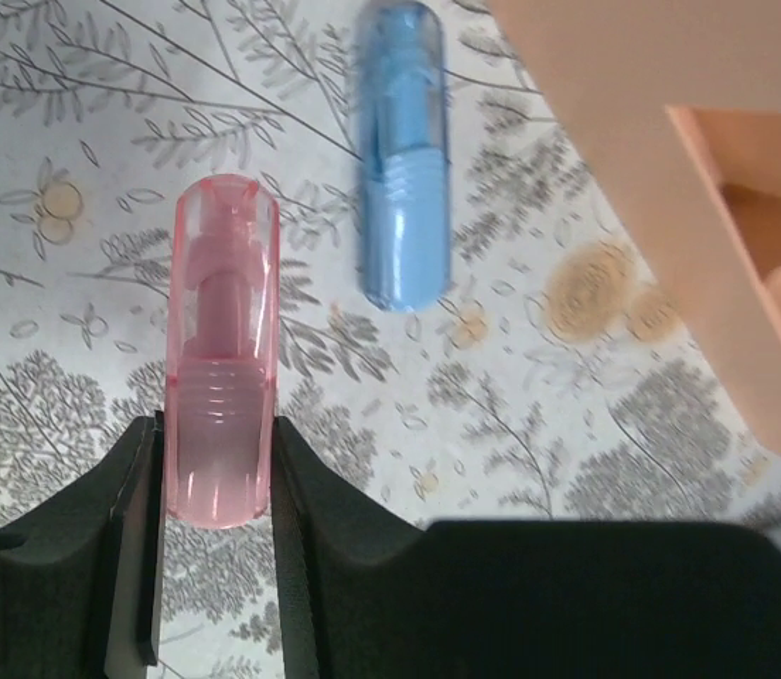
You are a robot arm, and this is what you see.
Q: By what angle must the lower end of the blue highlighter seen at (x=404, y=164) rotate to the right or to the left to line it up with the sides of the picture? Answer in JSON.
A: {"turn": "left", "degrees": 1}
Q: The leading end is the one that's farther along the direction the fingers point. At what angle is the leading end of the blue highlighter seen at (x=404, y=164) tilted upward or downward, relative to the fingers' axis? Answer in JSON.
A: {"direction": "up", "degrees": 62}
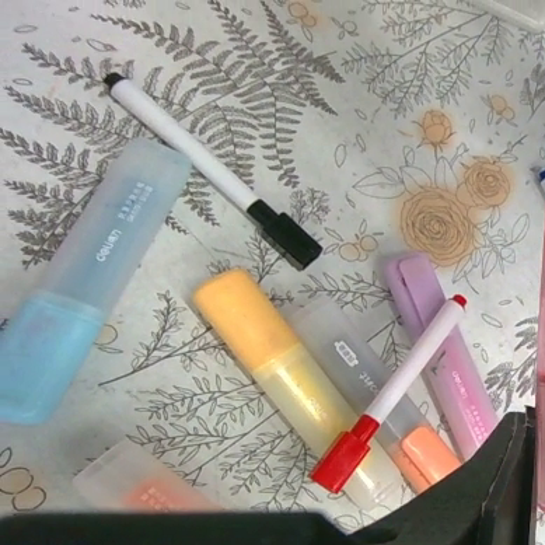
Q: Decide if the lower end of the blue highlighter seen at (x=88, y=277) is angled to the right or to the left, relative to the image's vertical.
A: left
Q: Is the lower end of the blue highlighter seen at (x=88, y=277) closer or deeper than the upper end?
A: closer
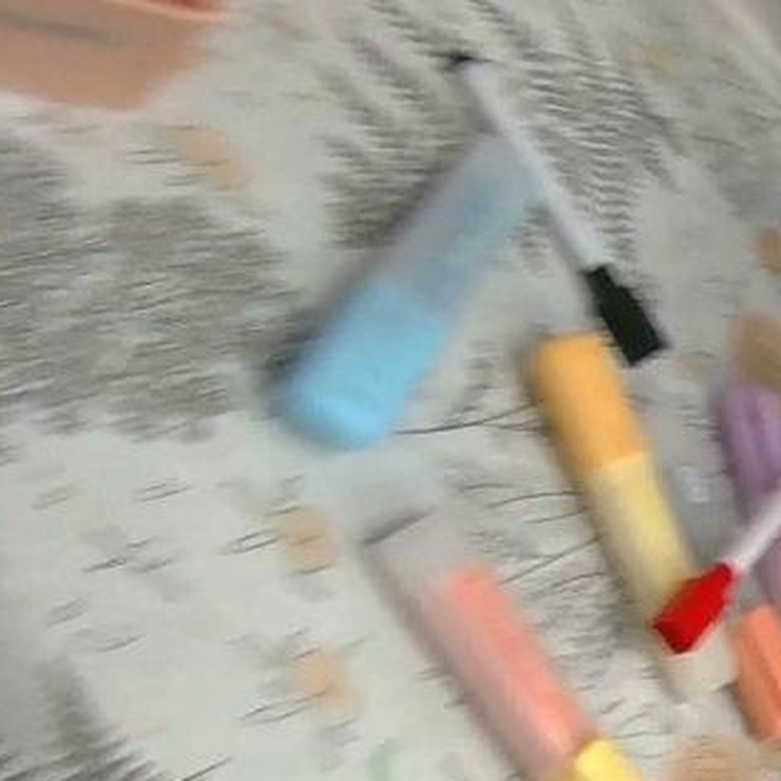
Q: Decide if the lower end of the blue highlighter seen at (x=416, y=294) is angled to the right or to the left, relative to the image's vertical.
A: left
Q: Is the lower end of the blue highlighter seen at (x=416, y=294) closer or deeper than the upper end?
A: closer
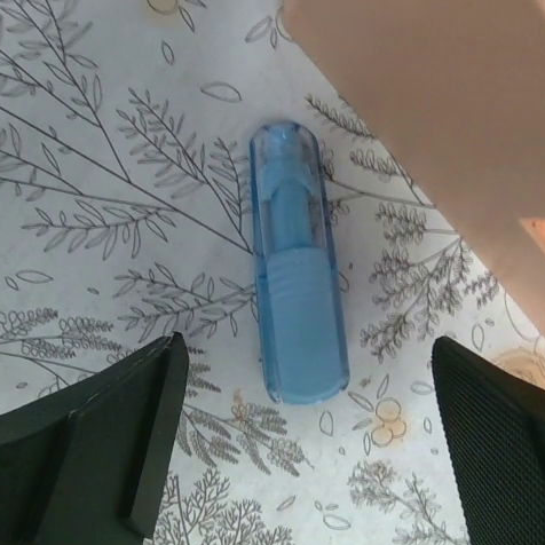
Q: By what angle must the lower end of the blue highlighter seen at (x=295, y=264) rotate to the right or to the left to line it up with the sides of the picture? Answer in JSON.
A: {"turn": "left", "degrees": 5}
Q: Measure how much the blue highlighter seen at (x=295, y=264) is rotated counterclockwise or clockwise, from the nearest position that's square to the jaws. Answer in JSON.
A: {"direction": "CCW", "degrees": 7}
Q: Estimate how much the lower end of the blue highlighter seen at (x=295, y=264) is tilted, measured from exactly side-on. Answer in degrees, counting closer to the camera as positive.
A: -5
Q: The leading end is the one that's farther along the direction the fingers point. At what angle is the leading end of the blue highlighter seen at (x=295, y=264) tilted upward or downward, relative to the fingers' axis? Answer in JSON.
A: {"direction": "up", "degrees": 47}
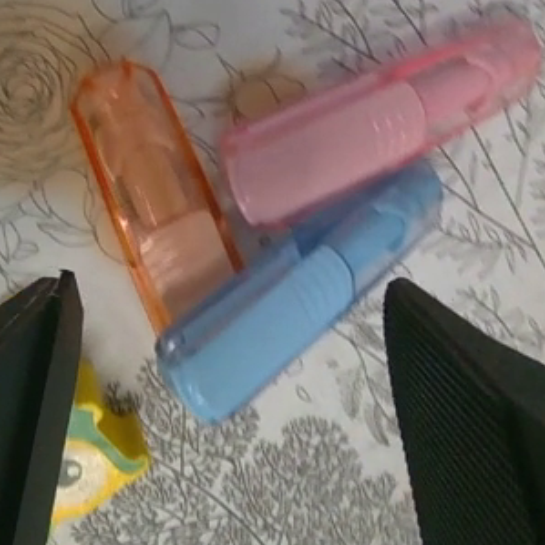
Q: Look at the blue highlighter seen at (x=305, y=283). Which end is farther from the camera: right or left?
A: the right end
